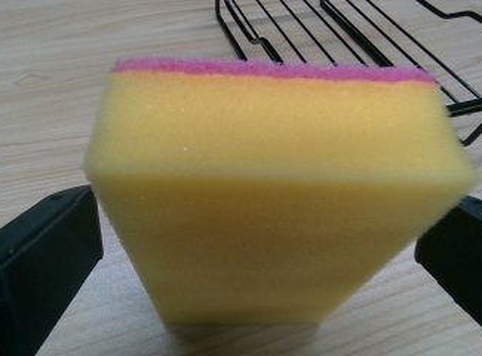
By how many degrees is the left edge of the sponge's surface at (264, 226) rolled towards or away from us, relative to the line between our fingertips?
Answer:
towards by 1°
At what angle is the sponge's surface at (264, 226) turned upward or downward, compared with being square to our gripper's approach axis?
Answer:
down by 36°
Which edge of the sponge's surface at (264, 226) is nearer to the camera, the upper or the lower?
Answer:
upper
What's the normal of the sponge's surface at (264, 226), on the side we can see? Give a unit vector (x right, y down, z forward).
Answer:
(0.04, 0.80, -0.60)
